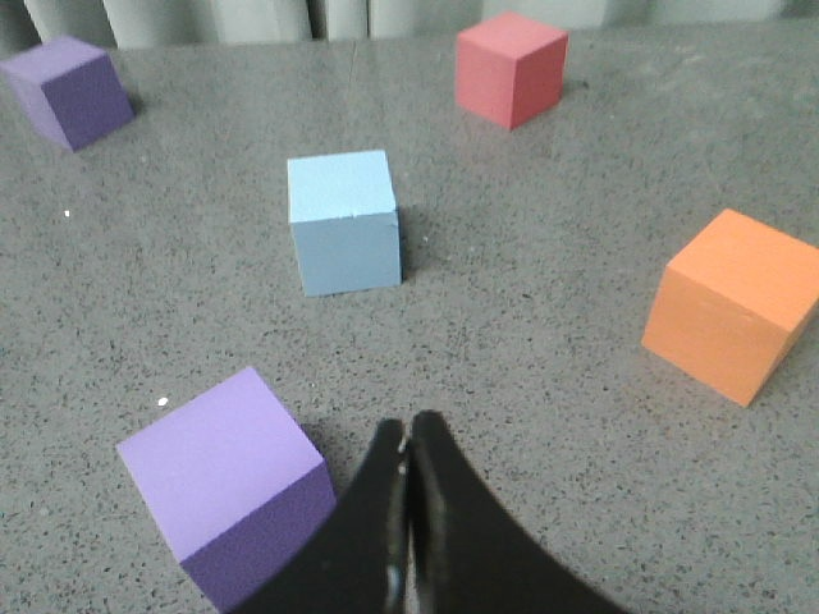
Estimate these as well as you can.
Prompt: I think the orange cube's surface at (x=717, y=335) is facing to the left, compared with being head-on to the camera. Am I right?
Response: yep

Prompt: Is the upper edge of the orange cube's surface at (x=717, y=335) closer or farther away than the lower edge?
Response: closer

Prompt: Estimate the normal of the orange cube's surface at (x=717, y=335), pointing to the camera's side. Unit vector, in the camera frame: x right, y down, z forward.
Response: [-0.72, 0.54, -0.43]

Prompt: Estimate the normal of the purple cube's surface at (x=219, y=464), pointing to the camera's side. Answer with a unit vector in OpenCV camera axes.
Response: [-0.04, -0.66, -0.75]

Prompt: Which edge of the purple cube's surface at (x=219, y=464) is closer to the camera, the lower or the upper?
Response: lower

